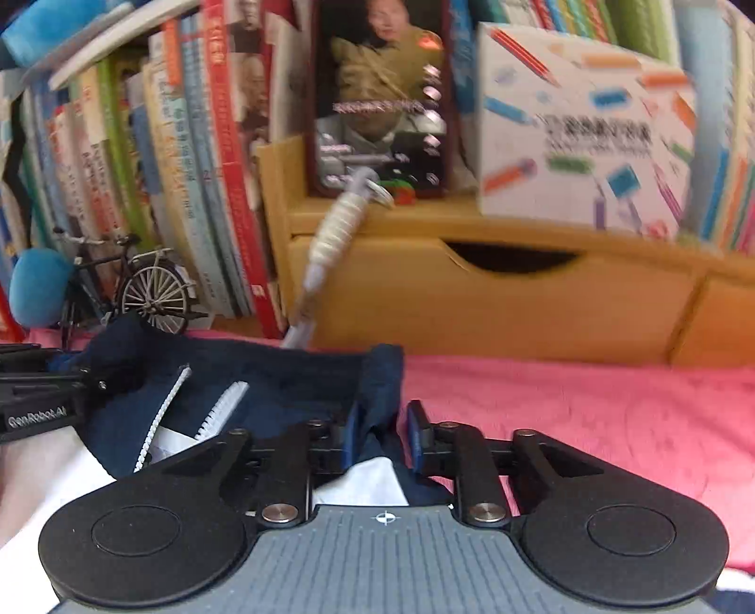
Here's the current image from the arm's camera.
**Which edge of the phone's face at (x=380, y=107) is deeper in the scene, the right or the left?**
The left edge

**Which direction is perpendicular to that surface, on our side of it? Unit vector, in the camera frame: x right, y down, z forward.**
(-0.22, 0.36, -0.90)

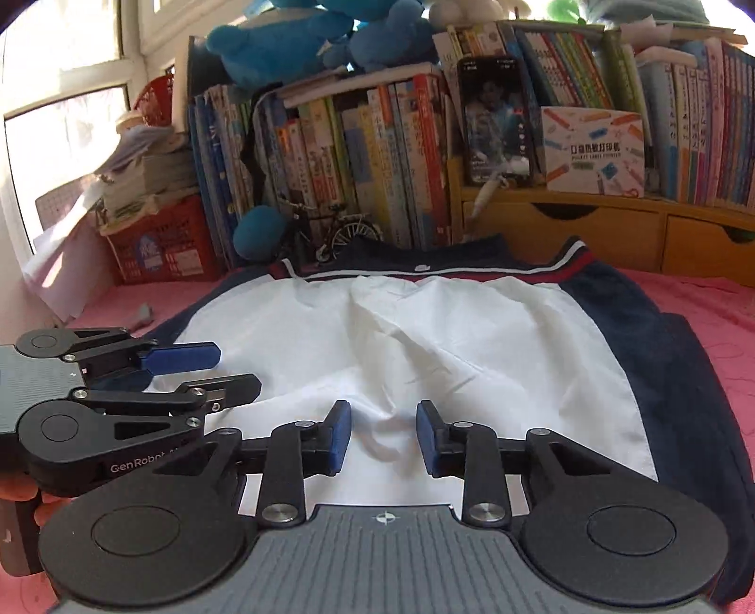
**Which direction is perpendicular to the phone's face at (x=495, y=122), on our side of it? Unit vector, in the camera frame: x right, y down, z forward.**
(-0.38, 0.31, -0.87)

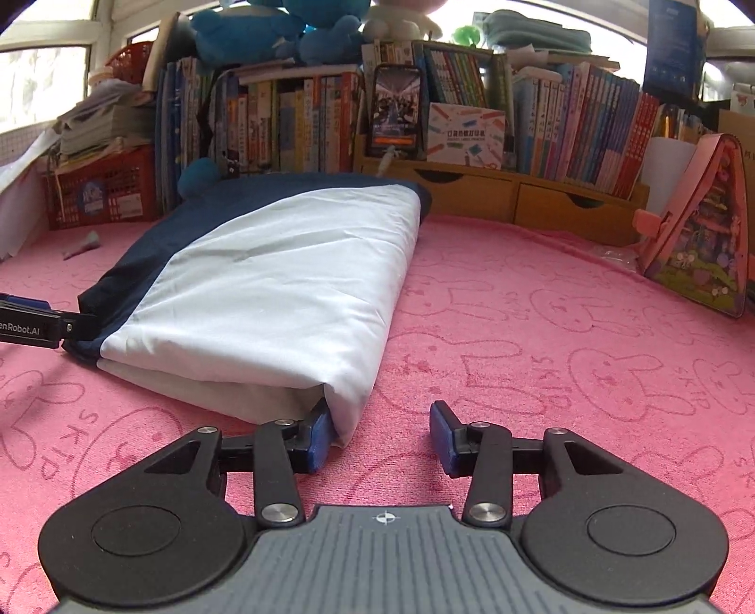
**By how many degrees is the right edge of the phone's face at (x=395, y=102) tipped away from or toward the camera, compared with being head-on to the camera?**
Toward the camera by 1°

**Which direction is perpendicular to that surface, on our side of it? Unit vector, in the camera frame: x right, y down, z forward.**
(-0.06, 0.25, -0.97)

